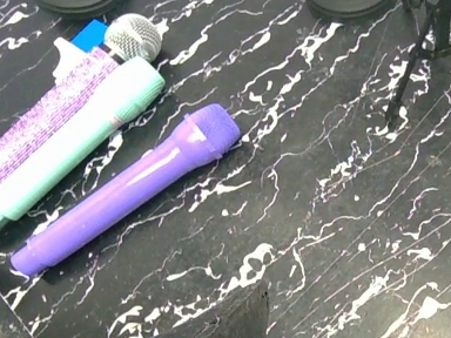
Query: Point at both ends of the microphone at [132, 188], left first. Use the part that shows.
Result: [17, 270] and [231, 117]
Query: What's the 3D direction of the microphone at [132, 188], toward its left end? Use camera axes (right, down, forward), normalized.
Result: x=-0.79, y=0.60, z=0.10
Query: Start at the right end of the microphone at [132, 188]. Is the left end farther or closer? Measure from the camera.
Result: Farther
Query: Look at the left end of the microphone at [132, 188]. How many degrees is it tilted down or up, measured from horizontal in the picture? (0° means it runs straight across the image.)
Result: Down by 36 deg
